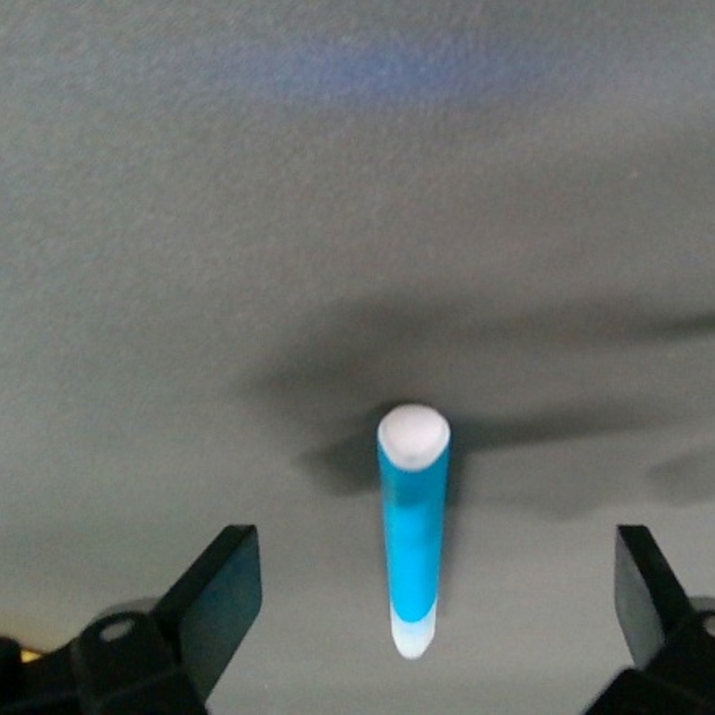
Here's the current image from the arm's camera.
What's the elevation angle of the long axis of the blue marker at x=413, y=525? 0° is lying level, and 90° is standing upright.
1°
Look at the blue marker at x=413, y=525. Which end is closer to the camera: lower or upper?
the upper end
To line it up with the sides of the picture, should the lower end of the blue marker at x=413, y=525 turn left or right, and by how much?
turn it right by 1°
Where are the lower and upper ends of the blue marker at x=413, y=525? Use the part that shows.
x=411, y=658 and x=415, y=405
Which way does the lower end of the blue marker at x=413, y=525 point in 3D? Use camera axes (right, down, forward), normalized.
(0.06, 0.67, 0.74)
